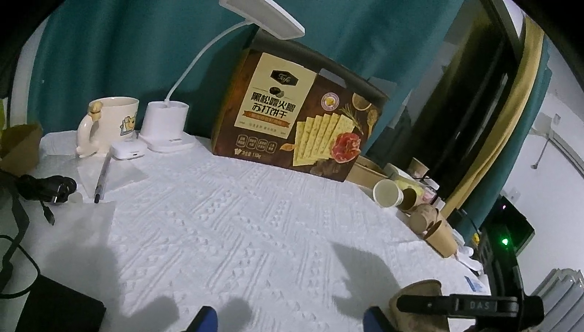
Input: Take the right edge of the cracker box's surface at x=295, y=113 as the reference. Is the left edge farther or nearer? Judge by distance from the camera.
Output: Nearer.
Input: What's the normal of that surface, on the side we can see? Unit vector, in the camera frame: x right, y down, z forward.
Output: (0.34, 0.44, -0.83)
